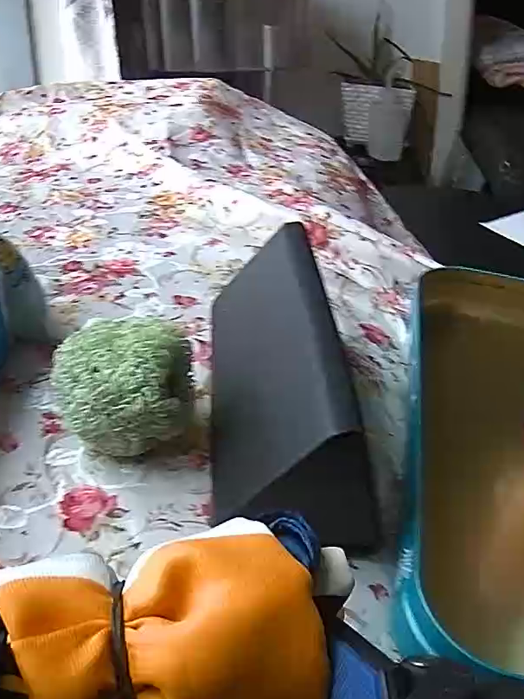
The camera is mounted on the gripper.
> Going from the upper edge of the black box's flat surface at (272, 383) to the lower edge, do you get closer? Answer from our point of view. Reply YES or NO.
YES
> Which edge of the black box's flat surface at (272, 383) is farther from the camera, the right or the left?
left
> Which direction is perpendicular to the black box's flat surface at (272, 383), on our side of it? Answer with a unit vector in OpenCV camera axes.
x=-0.76, y=-0.51, z=-0.41
